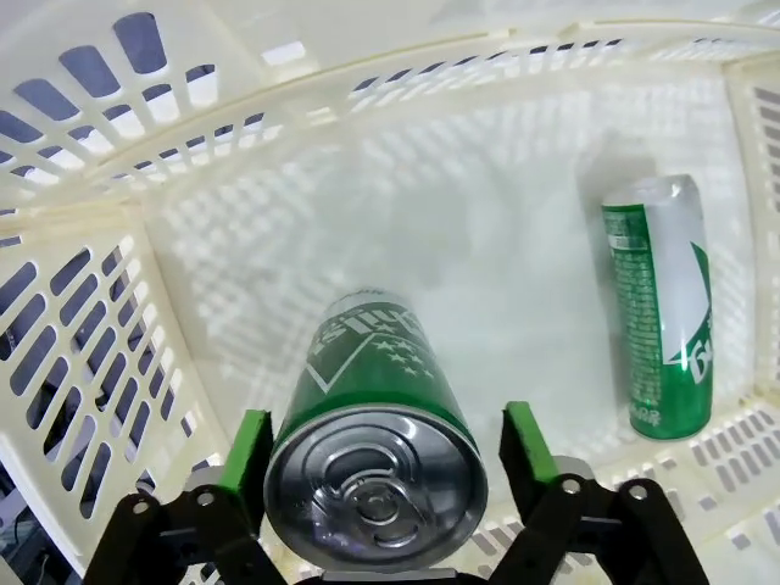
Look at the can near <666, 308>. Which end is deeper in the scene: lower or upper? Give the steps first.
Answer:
Ends: upper <642, 179>; lower <674, 438>
Axis, lower to upper (right, down, forward): x=-0.30, y=-0.93, z=-0.19
Result: Lower
